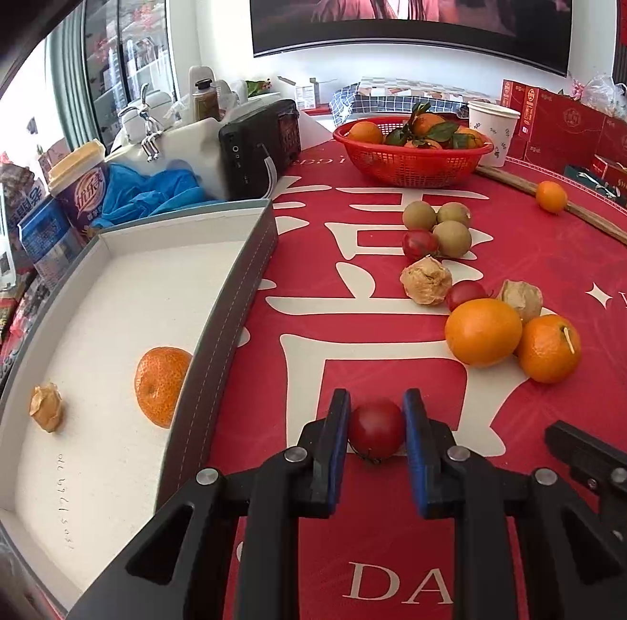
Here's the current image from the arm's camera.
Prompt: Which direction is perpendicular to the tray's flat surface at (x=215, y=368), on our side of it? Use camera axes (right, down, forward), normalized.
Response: (0.98, 0.04, -0.17)

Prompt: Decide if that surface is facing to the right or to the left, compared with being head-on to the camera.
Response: to the right

